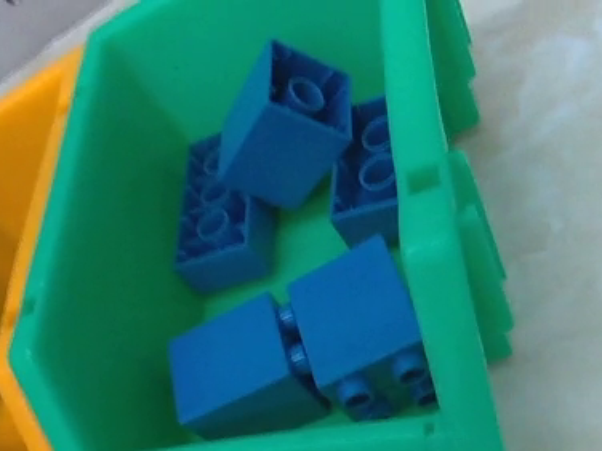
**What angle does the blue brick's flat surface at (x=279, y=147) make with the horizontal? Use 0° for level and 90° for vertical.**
89 deg

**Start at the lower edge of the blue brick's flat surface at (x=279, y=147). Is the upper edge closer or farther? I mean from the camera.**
closer

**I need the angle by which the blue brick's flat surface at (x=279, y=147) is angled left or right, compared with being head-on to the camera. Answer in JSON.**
{"direction": "none", "degrees": 0}

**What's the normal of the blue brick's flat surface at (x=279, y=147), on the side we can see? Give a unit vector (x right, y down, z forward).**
(0.02, 0.75, -0.66)

